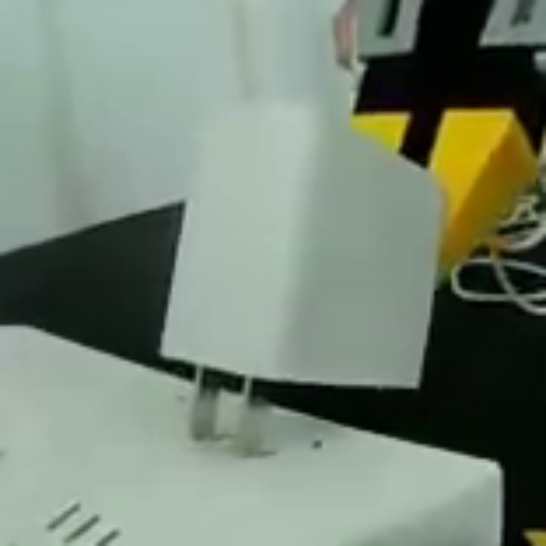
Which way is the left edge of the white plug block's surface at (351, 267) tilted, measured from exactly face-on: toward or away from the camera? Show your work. Normal (right, down, forward): x=0.71, y=0.12, z=-0.70
Result: toward
